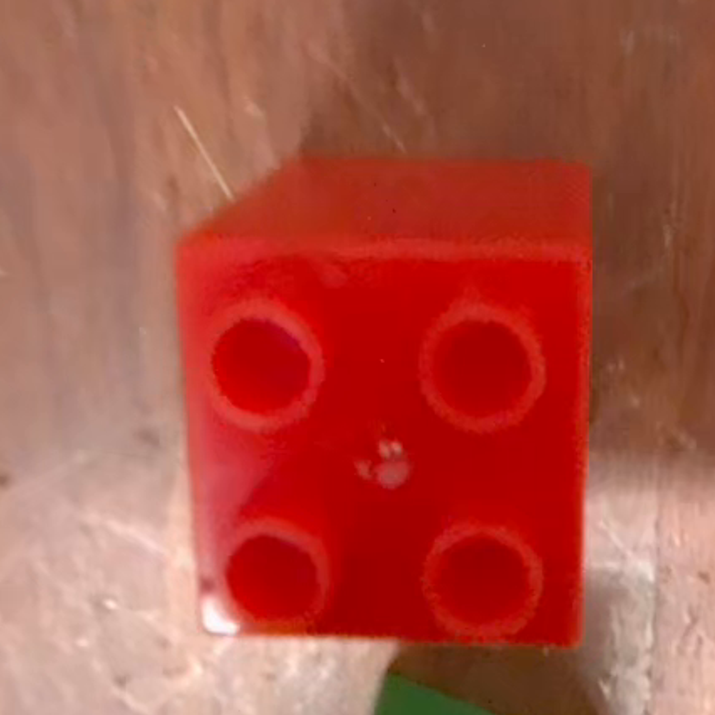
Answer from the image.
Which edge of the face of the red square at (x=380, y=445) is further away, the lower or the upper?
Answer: the lower edge
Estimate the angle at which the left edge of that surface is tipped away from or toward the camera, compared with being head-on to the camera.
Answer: away from the camera by 8°
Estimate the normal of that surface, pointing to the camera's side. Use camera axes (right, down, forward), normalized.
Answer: (-0.15, 0.24, -0.96)
